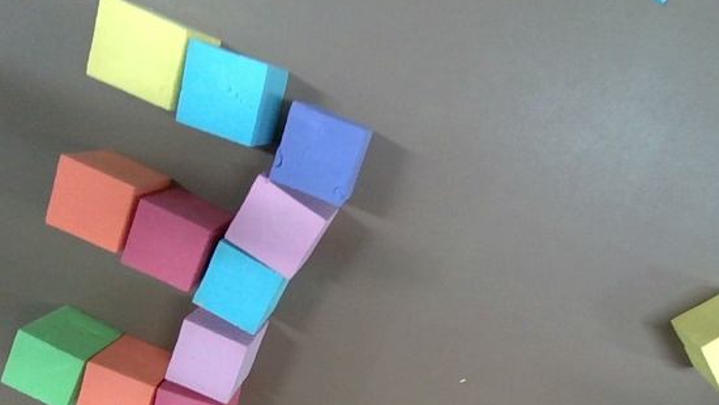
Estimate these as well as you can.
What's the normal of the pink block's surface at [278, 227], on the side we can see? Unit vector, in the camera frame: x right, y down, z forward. x=-0.13, y=0.16, z=-0.98
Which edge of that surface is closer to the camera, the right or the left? Right
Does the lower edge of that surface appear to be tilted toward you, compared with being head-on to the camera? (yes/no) No
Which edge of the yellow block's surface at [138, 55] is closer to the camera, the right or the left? Right
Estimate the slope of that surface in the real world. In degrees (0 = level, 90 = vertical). 0 degrees
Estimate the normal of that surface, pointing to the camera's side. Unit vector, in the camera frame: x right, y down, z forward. x=-0.14, y=0.15, z=-0.98
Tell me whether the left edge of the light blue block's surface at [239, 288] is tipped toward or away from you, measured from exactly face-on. Away
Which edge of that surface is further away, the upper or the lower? Lower
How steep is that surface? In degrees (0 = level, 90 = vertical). 1 degree
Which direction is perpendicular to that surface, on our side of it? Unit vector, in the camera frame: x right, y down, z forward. x=-0.13, y=0.17, z=-0.98
